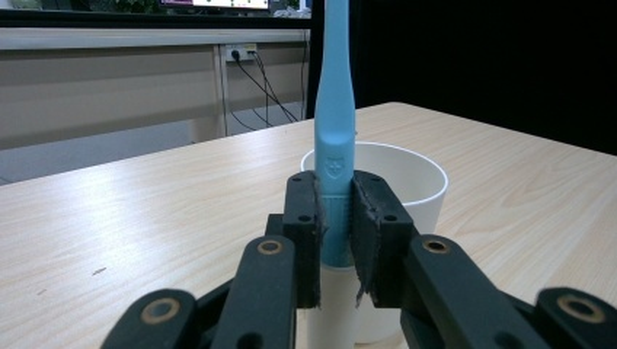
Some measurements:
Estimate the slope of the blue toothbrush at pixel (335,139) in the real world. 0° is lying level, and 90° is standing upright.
75°.
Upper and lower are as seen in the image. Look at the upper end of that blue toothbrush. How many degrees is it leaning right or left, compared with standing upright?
Left by 4°.
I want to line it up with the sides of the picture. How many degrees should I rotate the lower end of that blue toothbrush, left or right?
0°.
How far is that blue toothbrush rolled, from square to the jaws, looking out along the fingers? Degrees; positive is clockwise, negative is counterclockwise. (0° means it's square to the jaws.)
-1
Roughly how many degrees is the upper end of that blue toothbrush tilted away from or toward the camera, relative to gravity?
Away from the camera by 14°.
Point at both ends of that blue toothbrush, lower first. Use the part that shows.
(336,266) and (335,0)
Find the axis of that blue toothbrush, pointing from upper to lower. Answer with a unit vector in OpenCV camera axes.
x=0.02, y=0.98, z=0.21
